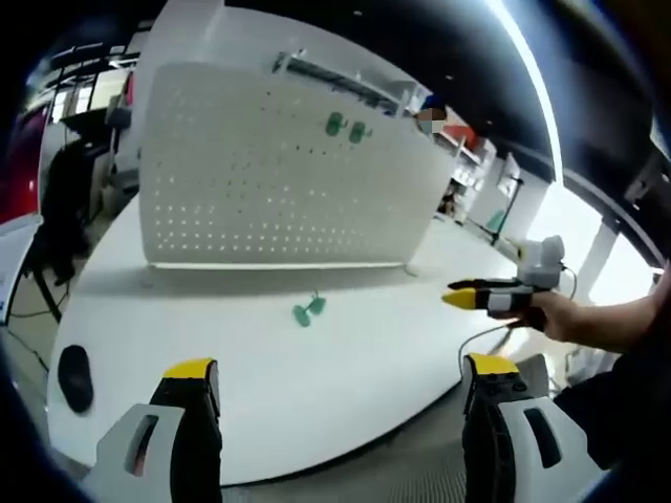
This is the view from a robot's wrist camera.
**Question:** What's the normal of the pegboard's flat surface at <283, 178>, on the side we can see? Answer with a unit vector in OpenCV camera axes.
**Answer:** x=0.43, y=0.55, z=-0.71

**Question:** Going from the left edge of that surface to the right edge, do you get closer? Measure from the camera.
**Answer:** No.

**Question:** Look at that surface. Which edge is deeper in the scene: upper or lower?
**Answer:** Lower.

